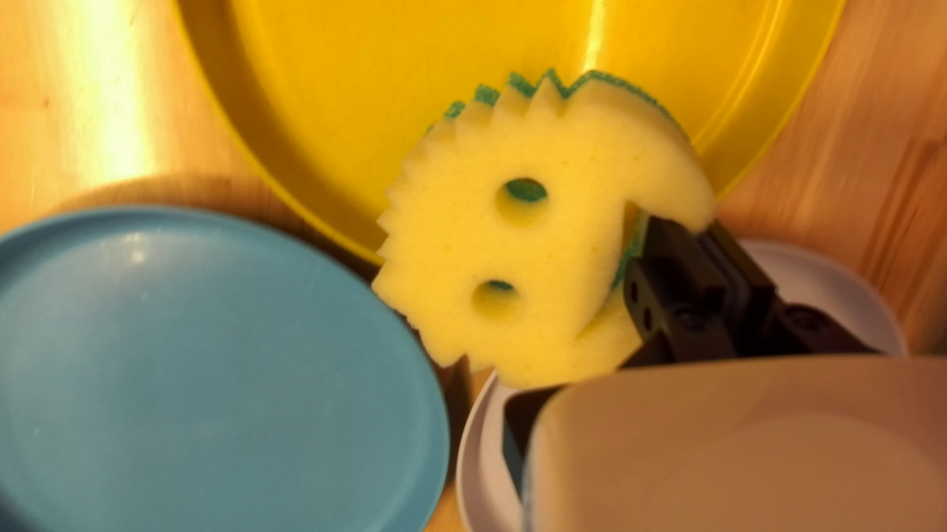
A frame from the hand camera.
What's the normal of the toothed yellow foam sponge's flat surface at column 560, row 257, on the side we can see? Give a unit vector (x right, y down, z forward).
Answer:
x=-0.04, y=0.44, z=-0.90
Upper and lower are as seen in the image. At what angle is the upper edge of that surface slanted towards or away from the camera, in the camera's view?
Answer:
towards by 25 degrees
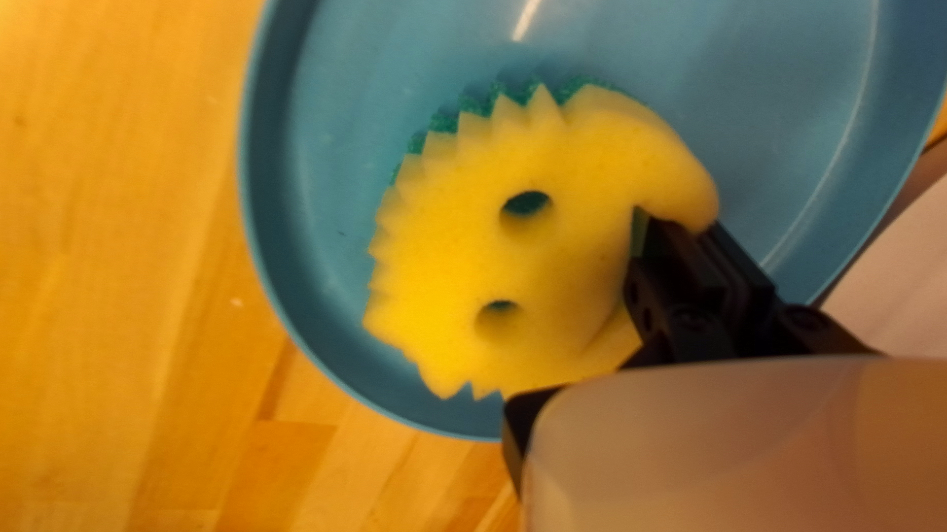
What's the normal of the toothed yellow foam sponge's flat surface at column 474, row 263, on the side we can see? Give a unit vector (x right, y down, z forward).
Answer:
x=0.08, y=0.47, z=-0.88
